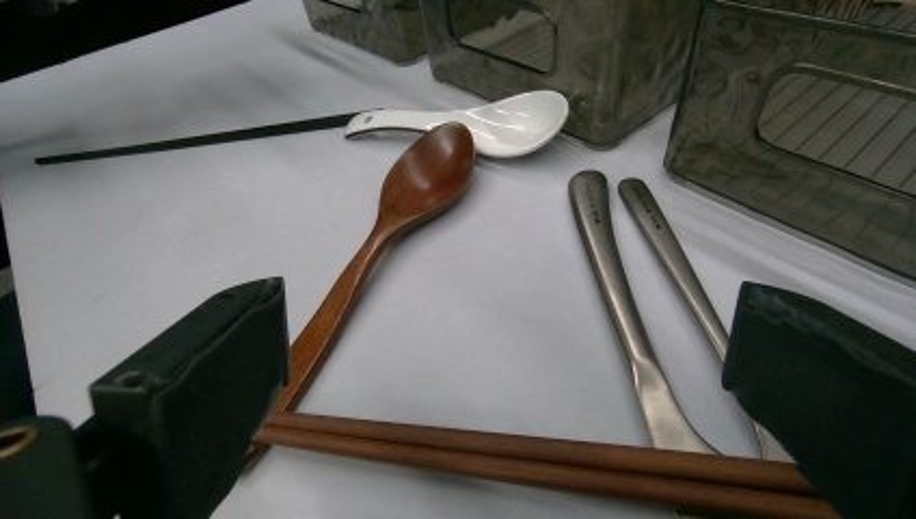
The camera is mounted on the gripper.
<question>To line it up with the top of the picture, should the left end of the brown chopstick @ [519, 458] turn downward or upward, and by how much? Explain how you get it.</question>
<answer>Ends: left [259, 424]; right [833, 497]
Result: Turn it down by 7°.</answer>
